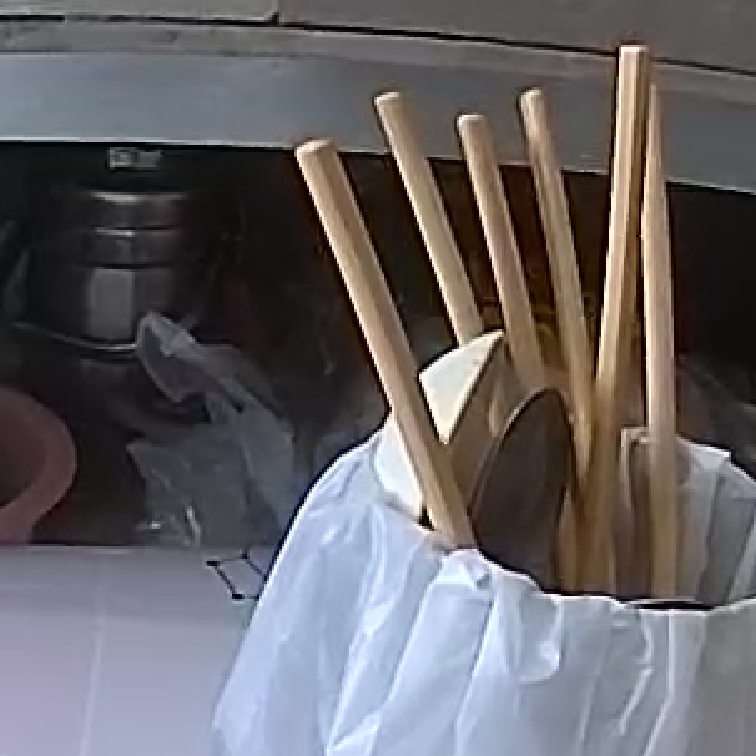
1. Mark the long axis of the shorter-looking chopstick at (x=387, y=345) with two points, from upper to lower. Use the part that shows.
(x=310, y=141) and (x=456, y=551)
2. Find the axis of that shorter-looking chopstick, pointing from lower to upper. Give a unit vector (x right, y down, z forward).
x=-0.31, y=-0.89, z=-0.33
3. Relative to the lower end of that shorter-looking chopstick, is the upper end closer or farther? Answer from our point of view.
Closer.
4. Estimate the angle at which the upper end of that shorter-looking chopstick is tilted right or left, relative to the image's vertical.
Left by 20 deg.
